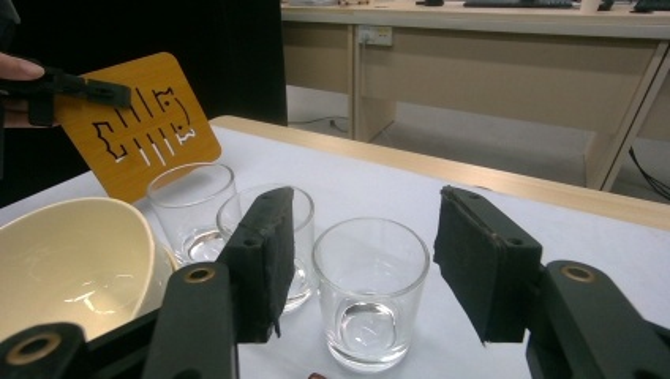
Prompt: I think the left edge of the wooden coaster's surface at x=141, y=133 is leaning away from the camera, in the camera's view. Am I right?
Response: no

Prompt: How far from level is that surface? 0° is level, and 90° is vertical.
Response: 70 degrees

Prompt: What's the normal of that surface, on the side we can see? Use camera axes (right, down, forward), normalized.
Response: [0.68, 0.05, -0.73]

